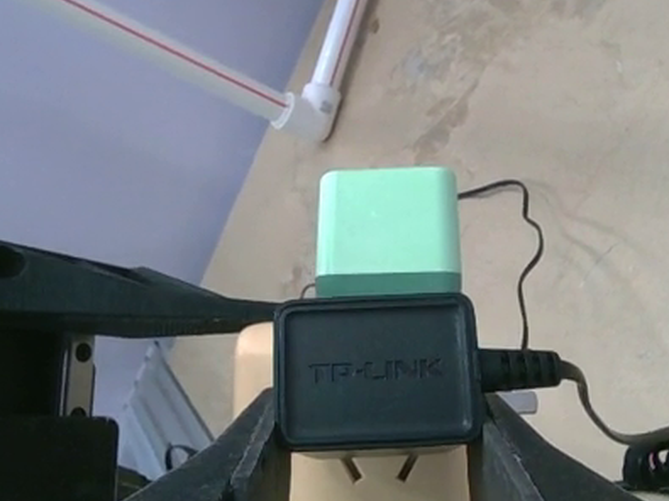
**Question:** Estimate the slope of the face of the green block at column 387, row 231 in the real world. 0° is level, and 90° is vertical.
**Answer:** 50 degrees.

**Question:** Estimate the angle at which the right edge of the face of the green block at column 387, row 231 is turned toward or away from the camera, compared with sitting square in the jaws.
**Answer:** 0 degrees.

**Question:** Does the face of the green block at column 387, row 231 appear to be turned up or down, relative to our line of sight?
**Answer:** Up.

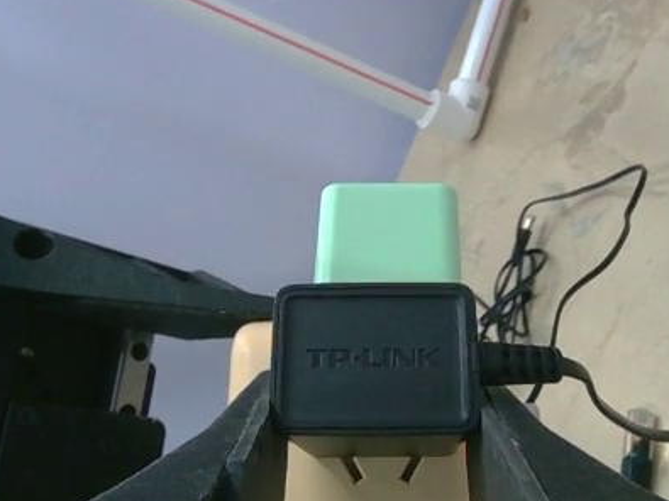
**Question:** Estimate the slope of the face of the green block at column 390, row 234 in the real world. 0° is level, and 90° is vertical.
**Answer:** 67 degrees.

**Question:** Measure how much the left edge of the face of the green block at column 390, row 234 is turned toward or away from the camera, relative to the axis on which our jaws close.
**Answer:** Toward by 5 degrees.

